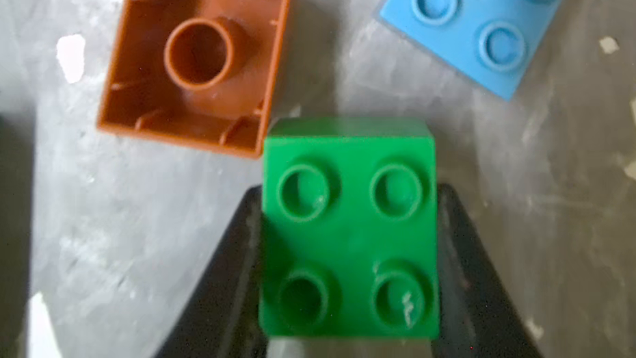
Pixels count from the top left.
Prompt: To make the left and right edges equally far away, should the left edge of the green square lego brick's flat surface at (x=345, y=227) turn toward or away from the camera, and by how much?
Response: turn it 1° toward the camera

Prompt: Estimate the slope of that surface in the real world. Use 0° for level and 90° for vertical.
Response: 5°

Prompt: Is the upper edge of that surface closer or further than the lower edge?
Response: closer

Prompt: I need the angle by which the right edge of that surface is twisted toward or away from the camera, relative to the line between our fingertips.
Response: 1° toward

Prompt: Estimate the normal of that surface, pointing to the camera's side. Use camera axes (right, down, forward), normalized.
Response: x=-0.07, y=0.31, z=-0.95

